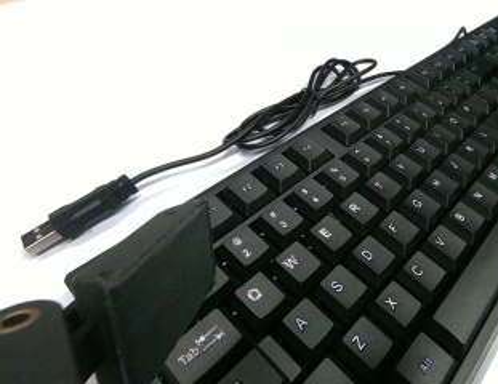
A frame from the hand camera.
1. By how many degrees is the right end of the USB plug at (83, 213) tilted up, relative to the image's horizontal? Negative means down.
31
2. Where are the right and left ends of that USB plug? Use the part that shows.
(133, 182) and (24, 248)
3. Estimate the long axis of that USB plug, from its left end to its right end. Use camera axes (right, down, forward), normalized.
x=0.76, y=-0.58, z=0.28
